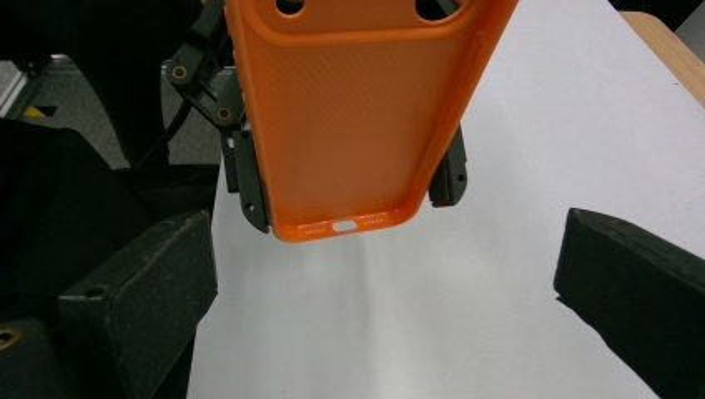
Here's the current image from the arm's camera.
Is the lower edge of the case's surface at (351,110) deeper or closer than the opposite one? deeper
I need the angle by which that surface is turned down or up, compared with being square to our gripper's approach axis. down by 39°
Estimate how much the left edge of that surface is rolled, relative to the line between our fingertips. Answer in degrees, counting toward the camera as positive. 13
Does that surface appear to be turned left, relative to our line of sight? no
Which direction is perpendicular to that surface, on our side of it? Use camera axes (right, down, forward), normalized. [0.22, 0.82, -0.53]
